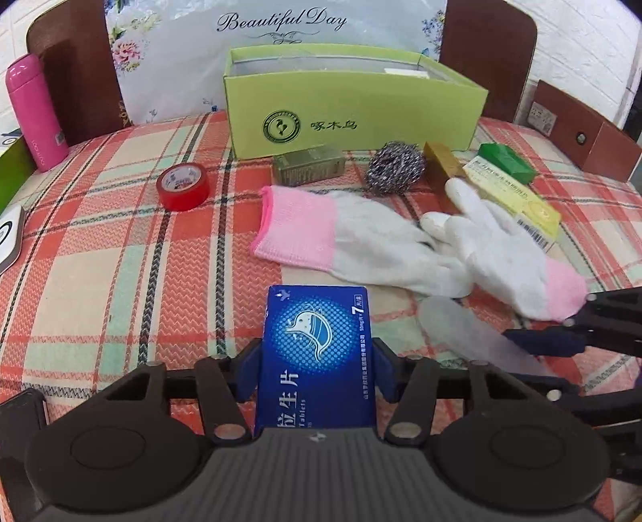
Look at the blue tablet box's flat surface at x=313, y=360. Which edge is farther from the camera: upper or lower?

upper

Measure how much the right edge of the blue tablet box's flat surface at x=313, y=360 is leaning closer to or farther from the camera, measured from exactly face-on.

closer by 1 degree

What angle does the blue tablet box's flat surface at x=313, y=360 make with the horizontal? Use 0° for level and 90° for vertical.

3 degrees

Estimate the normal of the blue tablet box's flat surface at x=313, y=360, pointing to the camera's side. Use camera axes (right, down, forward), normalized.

(0.01, -0.62, -0.78)

